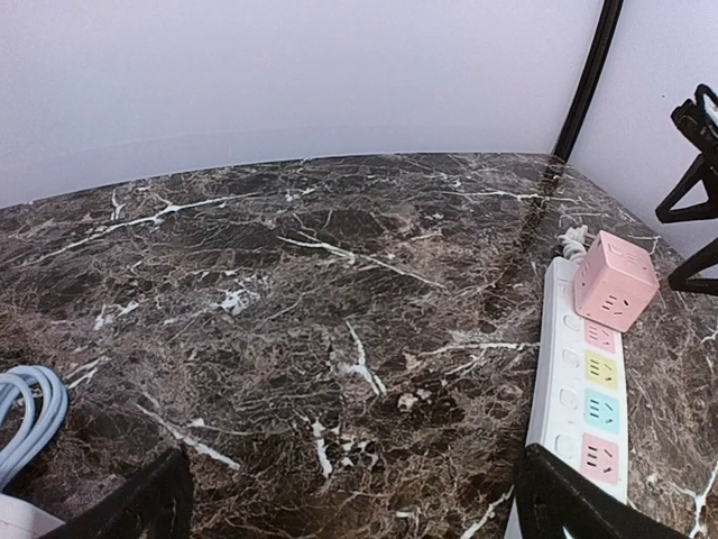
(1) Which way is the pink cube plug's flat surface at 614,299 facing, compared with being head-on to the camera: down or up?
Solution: down
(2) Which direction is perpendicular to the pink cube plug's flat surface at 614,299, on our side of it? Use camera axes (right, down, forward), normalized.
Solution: (-0.38, 0.56, -0.74)
